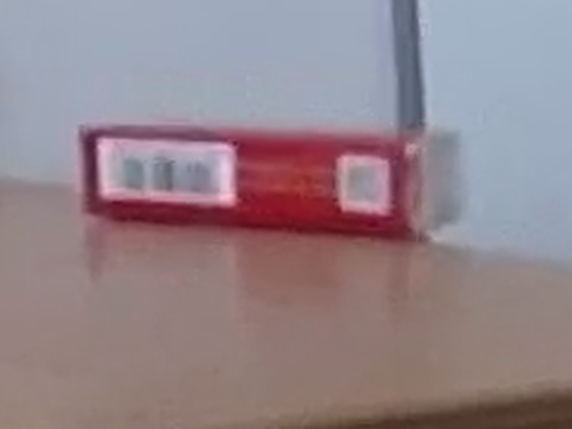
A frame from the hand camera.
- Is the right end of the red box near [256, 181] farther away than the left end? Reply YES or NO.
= NO
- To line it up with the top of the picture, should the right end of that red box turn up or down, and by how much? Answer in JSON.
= {"turn": "up", "degrees": 3}
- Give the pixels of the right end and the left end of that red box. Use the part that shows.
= [432, 193] and [79, 173]
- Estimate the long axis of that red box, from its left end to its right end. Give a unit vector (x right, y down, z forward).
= x=0.95, y=0.03, z=-0.32
